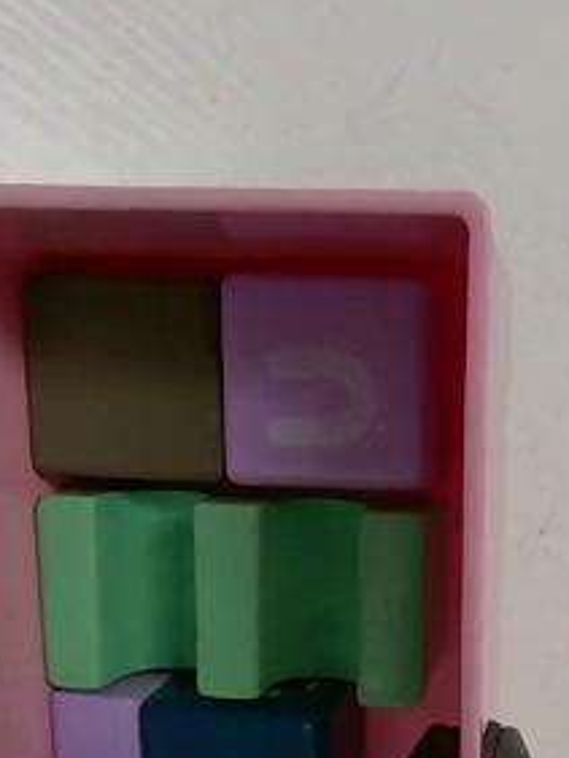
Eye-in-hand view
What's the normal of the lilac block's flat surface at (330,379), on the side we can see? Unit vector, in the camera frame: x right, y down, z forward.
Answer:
x=-0.28, y=0.10, z=-0.95
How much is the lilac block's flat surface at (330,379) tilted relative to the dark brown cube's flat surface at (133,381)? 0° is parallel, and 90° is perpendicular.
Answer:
4 deg
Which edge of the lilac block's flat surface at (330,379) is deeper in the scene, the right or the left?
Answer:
left
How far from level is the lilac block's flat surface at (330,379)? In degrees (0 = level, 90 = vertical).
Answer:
48 deg
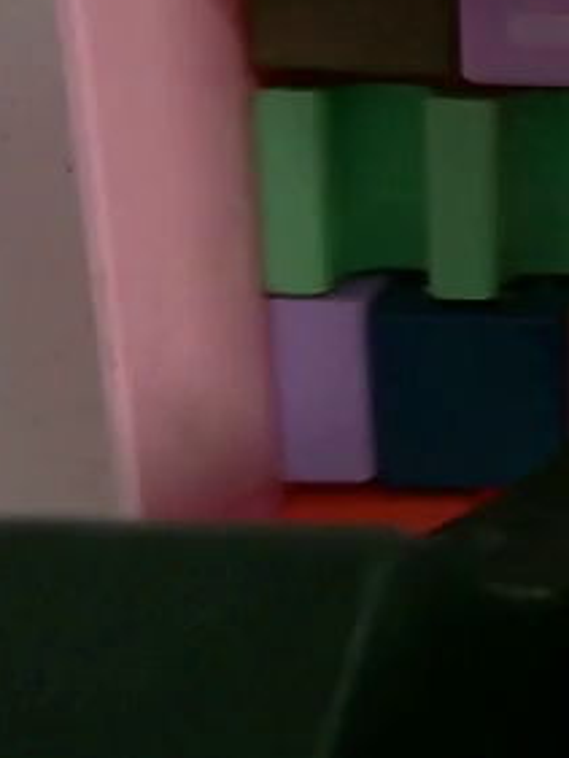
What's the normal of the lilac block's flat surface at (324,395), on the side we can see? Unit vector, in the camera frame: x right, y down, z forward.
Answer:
x=-0.28, y=0.37, z=-0.88
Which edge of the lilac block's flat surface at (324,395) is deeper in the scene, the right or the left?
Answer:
left
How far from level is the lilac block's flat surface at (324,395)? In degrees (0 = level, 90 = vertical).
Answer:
61 deg
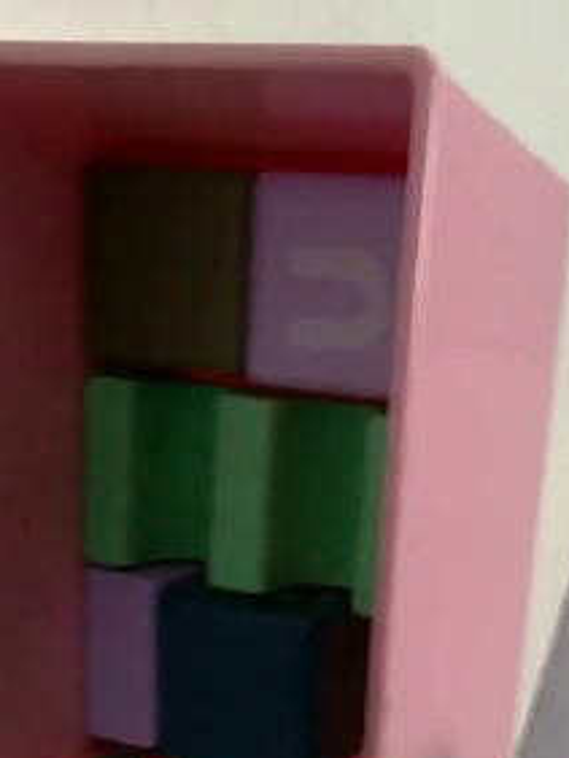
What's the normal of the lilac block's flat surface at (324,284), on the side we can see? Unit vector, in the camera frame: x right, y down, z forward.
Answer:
x=-0.48, y=0.03, z=-0.87
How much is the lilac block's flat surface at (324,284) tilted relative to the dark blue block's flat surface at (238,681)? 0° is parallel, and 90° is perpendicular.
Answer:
1 deg
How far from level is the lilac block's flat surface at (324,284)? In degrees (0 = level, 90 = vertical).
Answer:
90 deg
